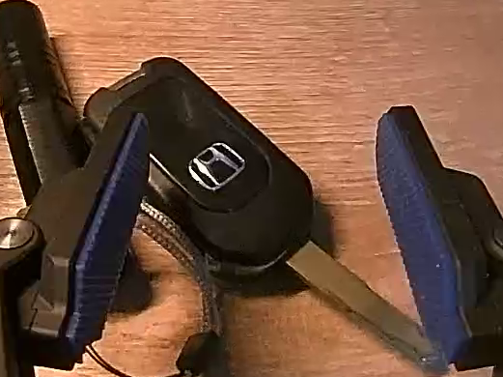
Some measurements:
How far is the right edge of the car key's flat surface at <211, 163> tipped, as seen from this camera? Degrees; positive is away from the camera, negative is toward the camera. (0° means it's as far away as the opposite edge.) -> 3
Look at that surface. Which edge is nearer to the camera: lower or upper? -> the lower edge
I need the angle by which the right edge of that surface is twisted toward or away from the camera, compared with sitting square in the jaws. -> 6° away from the camera
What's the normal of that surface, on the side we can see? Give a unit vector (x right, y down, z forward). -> (0.10, -0.44, -0.89)
